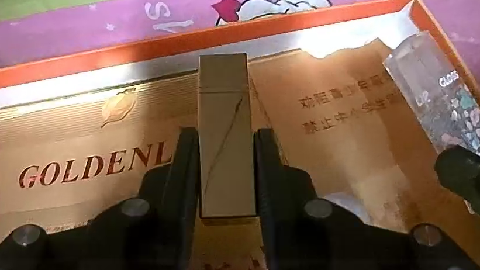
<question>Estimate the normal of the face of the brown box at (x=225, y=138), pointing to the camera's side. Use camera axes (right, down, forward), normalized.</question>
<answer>[0.09, -0.36, -0.93]</answer>
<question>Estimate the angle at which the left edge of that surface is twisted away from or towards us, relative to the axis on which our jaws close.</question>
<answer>Towards by 3°</answer>
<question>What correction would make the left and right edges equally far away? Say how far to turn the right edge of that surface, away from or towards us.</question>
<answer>Turn it towards us by 3°</answer>
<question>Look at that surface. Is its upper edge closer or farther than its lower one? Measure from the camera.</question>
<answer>Farther</answer>
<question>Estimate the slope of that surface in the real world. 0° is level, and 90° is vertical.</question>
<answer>3°</answer>
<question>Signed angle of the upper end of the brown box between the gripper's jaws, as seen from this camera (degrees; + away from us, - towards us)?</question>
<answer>22</answer>
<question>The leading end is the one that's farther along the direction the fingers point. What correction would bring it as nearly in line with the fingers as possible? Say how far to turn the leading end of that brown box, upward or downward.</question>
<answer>Turn it down by 39°</answer>
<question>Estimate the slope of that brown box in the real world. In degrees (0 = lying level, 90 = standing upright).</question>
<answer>3°</answer>
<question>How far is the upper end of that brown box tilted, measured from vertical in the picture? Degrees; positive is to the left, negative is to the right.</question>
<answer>1</answer>
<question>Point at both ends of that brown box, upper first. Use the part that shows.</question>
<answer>(x=224, y=54) and (x=228, y=217)</answer>
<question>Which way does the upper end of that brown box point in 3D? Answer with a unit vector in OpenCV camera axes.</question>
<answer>[-0.04, -0.93, 0.36]</answer>
